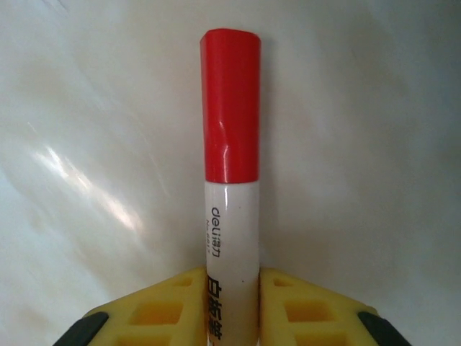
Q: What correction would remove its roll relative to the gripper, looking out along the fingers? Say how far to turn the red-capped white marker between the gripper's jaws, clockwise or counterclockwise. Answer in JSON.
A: {"turn": "CW", "degrees": 1}
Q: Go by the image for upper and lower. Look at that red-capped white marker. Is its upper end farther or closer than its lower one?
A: Closer
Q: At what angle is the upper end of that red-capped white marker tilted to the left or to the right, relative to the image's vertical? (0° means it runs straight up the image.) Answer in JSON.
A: {"direction": "left", "degrees": 1}
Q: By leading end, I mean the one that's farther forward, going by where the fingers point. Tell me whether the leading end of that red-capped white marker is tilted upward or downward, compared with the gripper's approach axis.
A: Up
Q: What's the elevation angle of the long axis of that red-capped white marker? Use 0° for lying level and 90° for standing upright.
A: 1 degree
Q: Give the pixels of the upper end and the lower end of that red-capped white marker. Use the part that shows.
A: (229, 29) and (235, 345)
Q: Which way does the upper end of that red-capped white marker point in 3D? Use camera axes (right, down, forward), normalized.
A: (-0.02, -0.99, -0.13)
